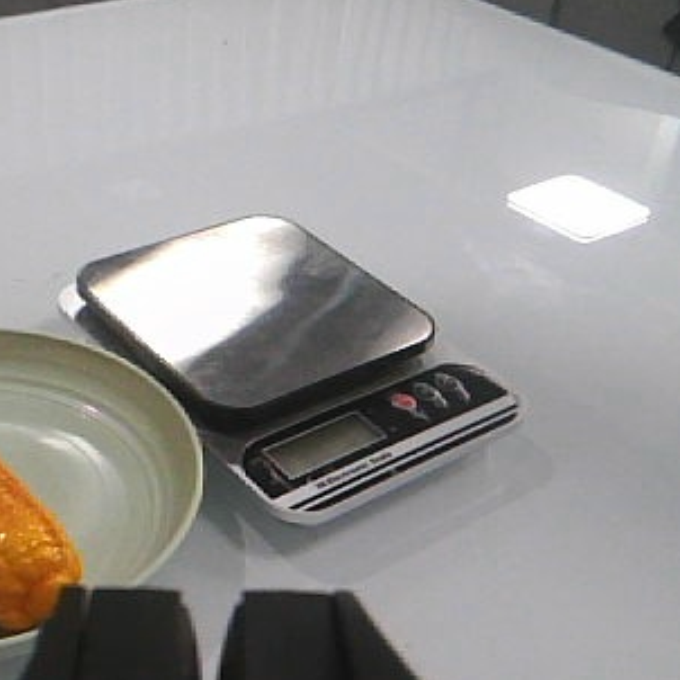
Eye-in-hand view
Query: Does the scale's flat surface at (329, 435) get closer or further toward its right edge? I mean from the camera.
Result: Further
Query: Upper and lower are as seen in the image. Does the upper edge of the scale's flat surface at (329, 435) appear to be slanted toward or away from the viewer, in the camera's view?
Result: Away
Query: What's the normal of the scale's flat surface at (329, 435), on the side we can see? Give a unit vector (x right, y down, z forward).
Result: x=0.20, y=-0.78, z=-0.60
